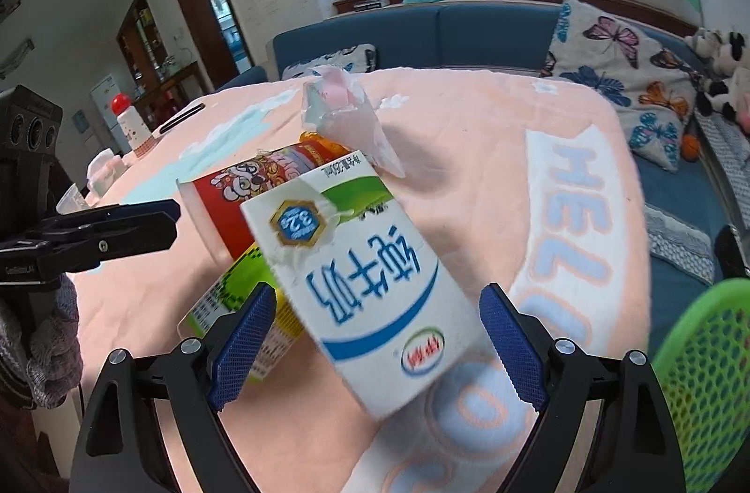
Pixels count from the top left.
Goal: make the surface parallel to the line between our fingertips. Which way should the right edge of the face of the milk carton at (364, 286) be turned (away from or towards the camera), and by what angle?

turn it towards the camera by 12 degrees

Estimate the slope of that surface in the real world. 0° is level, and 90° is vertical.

31 degrees

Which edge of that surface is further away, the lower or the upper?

upper

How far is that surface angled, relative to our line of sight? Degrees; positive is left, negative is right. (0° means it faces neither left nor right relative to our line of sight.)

-10

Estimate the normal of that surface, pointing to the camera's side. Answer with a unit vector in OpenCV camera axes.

x=0.20, y=-0.31, z=-0.93

